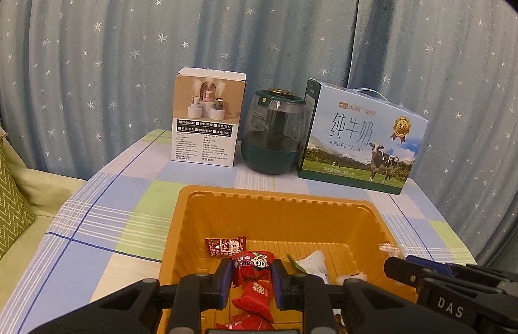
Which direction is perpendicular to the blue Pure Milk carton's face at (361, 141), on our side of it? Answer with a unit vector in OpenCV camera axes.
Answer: (0.00, 0.41, -0.91)
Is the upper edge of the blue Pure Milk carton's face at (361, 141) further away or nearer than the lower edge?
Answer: nearer
